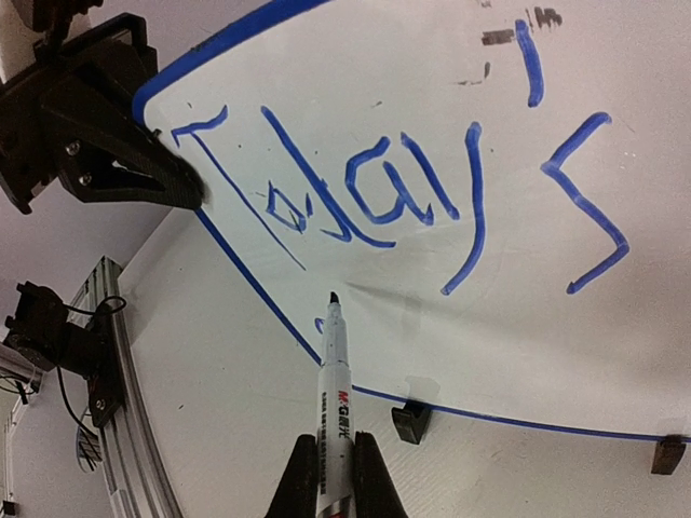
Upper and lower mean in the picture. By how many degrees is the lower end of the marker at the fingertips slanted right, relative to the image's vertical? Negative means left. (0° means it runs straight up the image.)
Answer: 0
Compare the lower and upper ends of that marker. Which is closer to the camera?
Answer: Lower
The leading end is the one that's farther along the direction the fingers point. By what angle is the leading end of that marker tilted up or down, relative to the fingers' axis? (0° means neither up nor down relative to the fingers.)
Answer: 10° up
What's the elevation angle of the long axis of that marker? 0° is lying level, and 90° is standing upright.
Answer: 17°
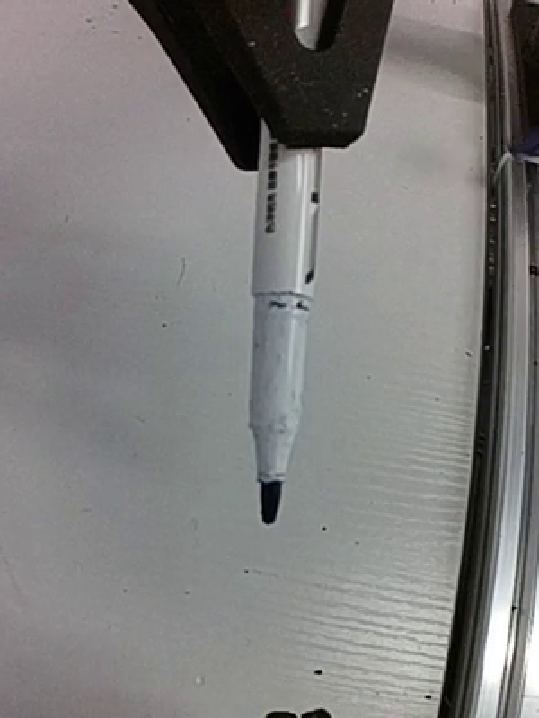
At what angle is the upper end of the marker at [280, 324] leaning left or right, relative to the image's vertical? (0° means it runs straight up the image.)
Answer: 3° right
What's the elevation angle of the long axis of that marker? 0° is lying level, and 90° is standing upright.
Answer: 30°
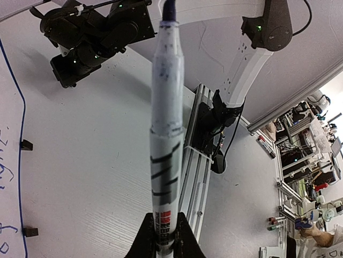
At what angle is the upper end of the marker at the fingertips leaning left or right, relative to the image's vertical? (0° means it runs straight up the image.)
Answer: 1° right
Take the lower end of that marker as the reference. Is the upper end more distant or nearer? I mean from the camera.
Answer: Nearer
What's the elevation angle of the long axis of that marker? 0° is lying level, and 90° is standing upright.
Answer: 43°
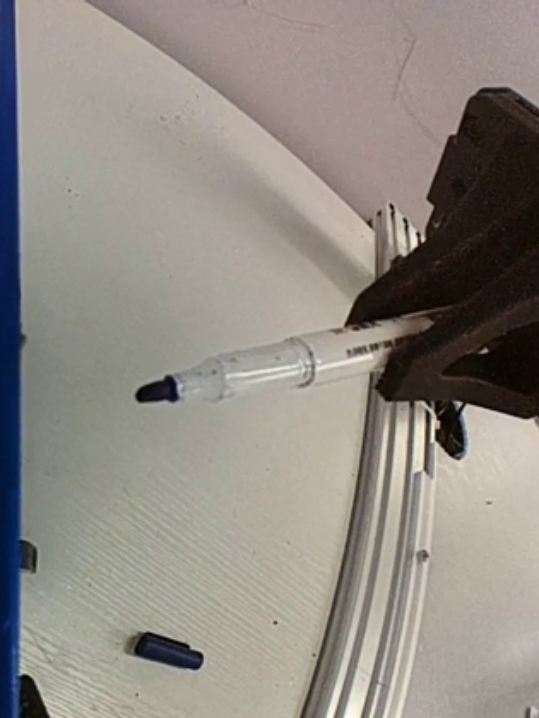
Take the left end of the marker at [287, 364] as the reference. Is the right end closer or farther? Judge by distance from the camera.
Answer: Farther
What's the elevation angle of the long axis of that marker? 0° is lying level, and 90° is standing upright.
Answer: 15°
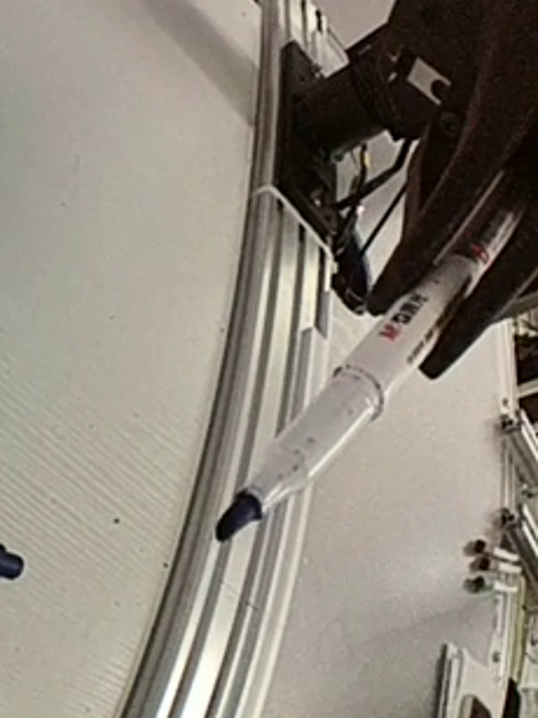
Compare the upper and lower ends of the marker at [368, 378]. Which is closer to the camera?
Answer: Lower
